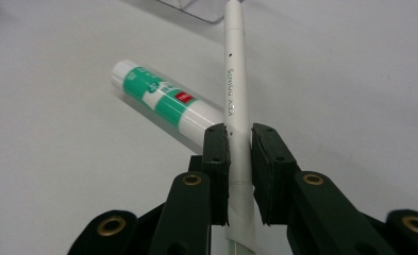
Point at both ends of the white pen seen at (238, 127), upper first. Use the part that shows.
(232, 0) and (243, 254)

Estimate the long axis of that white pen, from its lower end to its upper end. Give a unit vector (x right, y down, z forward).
(0.01, -0.93, 0.36)

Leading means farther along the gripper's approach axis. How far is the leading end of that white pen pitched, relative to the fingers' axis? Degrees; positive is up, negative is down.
51

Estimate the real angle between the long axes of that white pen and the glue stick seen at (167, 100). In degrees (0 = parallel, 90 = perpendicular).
54°

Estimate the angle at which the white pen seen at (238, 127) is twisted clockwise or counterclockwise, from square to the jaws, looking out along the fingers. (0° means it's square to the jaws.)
counterclockwise by 1°

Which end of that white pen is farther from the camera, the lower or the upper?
the upper end

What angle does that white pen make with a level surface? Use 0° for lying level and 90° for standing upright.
7°

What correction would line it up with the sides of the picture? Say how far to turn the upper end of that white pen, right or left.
turn it right by 2°

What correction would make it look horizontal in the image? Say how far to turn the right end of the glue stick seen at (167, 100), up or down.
turn it up by 32°

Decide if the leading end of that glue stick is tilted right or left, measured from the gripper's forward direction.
left

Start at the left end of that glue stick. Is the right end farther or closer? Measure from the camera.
closer

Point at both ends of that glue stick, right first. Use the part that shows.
(215, 130) and (114, 67)

